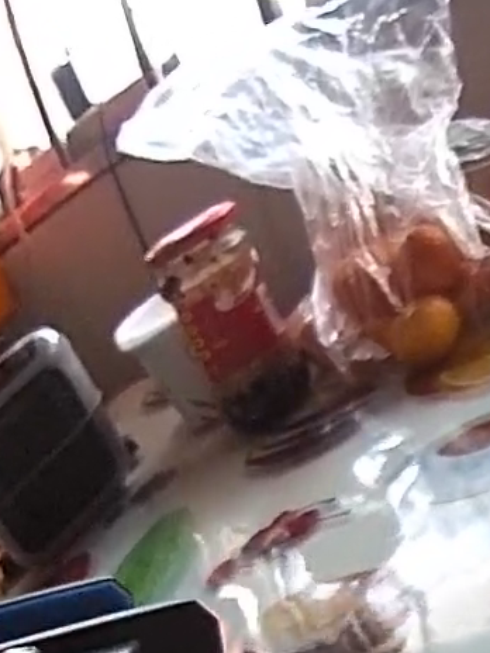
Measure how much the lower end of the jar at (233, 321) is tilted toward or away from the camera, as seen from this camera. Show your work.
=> Ends: lower (281, 423); upper (191, 218)
Axis, upper to lower (right, down, forward): x=0.45, y=0.86, z=0.23
Result: Away from the camera by 13°.
